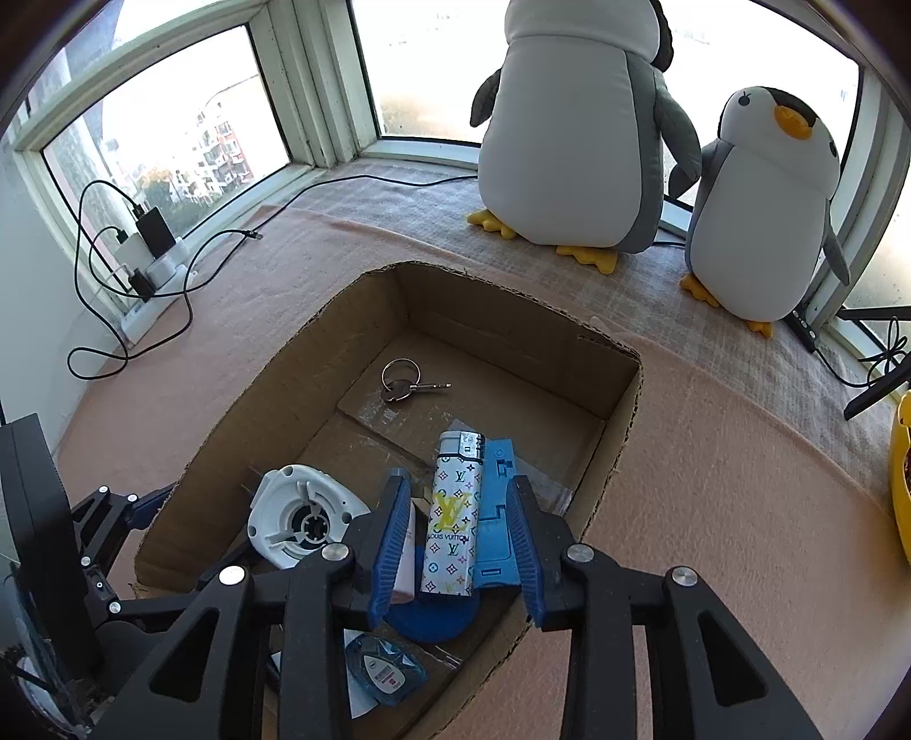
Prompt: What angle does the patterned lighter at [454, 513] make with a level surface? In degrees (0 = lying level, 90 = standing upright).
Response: 4 degrees

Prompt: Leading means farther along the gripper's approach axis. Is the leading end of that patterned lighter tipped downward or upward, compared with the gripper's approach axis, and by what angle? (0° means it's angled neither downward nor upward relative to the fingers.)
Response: 41 degrees up

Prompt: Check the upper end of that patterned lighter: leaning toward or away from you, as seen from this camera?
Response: Away

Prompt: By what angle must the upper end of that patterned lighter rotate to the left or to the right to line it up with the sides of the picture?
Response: Turn it 6 degrees left

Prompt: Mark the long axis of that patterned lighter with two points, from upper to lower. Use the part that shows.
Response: [462, 431] and [445, 595]

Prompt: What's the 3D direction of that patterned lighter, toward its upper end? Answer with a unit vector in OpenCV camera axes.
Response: x=0.10, y=-0.78, z=0.61

